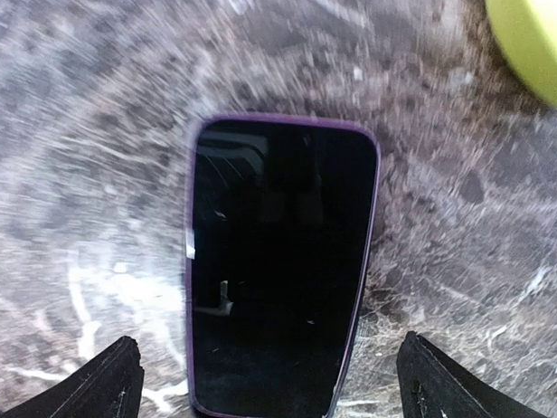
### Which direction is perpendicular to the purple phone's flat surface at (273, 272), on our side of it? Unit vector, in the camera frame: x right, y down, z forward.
(-0.02, 0.18, -0.98)

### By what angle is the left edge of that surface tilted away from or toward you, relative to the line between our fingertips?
2° away

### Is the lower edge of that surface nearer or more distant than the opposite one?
more distant

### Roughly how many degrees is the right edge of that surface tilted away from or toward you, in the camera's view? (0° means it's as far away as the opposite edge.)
2° toward

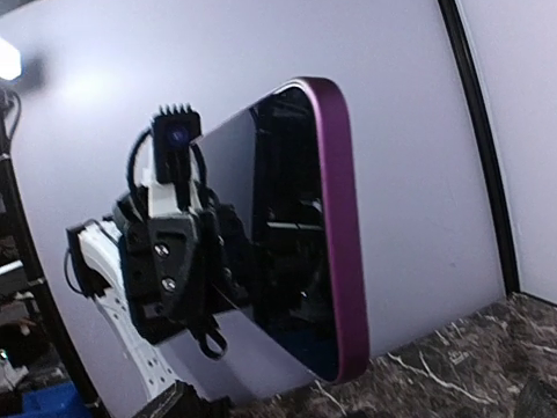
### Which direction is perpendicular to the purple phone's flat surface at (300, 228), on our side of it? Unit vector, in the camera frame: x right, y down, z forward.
(-0.93, 0.10, -0.36)

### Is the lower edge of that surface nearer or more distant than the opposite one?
more distant

